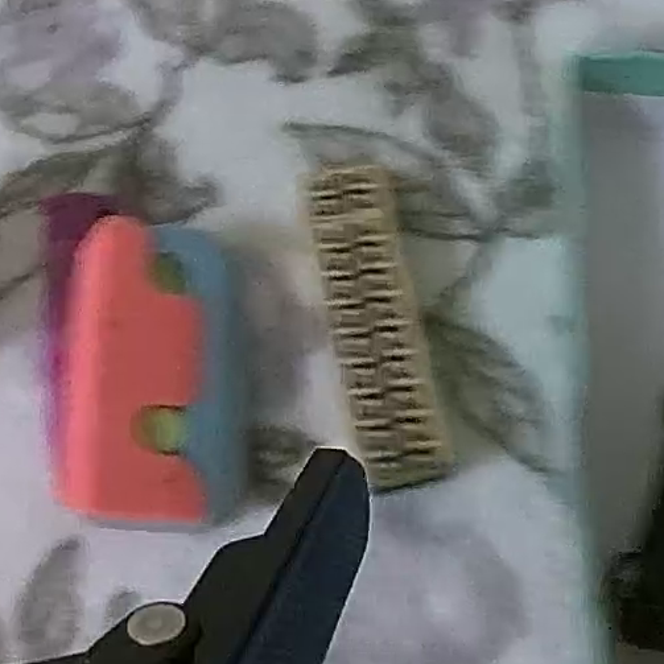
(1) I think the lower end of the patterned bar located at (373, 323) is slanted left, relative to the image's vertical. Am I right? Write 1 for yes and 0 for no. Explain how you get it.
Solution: Ends: lower (417, 487); upper (336, 157)
Result: 0
